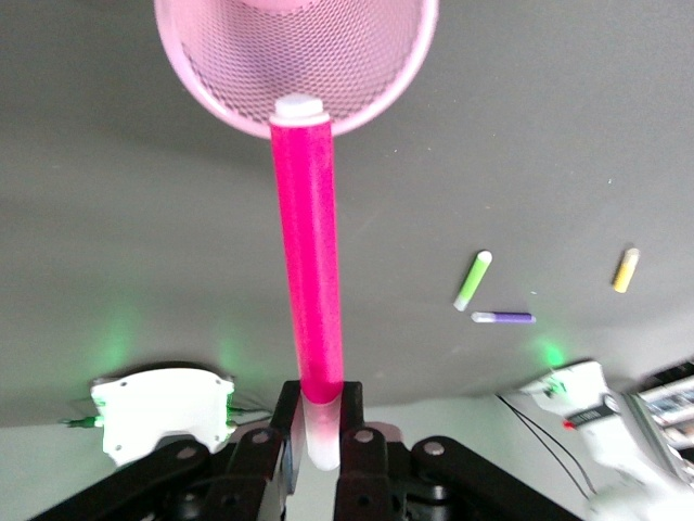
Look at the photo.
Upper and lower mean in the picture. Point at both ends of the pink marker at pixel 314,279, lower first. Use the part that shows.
329,469 and 299,94

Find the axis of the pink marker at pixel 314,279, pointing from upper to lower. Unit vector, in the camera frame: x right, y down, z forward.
(0.03, 0.88, 0.48)

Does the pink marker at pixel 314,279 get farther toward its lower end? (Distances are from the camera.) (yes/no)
yes

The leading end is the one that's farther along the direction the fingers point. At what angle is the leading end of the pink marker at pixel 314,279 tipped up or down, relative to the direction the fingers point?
66° down

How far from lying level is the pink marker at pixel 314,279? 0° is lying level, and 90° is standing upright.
28°

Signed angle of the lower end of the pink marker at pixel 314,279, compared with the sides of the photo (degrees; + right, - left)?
4

